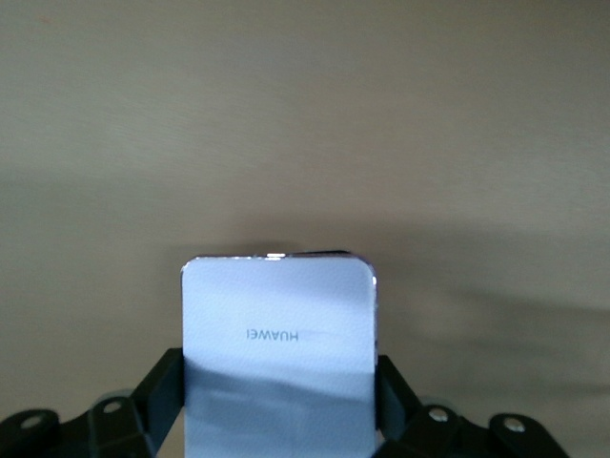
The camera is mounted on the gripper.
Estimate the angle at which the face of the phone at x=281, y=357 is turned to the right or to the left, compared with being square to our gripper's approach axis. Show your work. Normal (right, down, forward): x=-0.12, y=-0.01, z=-0.99
Fingers: x=0.00, y=-0.11, z=0.99
Result: 7 deg left
